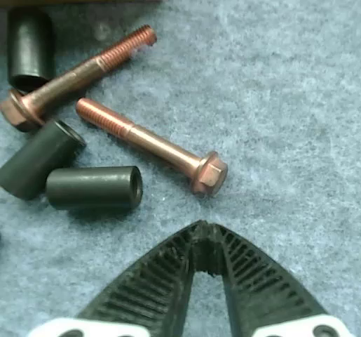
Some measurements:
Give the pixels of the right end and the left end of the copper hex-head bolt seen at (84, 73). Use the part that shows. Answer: (154, 31) and (7, 120)
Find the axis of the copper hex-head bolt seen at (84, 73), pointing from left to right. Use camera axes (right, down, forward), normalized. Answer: (0.80, -0.59, 0.09)
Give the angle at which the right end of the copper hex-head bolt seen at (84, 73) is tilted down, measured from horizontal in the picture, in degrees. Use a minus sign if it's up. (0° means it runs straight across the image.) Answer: -31
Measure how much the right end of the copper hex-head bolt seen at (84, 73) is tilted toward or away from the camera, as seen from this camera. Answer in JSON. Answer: {"direction": "away", "degrees": 2}
